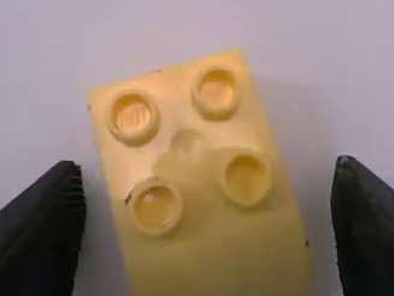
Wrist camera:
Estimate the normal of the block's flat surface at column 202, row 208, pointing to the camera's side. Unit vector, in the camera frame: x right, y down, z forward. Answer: [0.02, -0.05, -1.00]
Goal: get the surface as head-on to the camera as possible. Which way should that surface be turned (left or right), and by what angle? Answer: turn it left by 2 degrees
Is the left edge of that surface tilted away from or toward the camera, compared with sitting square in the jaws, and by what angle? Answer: toward the camera by 3 degrees
